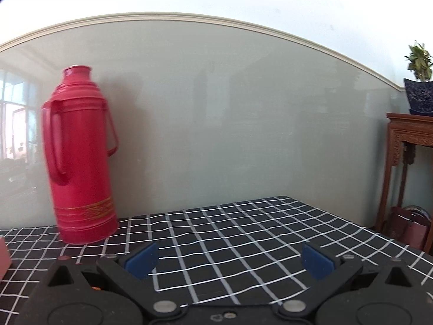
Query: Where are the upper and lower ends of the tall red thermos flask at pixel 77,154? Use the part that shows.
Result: 79,65 and 91,242
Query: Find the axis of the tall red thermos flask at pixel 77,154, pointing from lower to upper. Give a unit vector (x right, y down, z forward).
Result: [0.00, -0.99, -0.14]
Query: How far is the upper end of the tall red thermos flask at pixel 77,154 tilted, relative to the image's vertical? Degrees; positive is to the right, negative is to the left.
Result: -4
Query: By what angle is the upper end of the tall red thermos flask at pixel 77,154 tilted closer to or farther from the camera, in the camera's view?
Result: Closer by 4°.
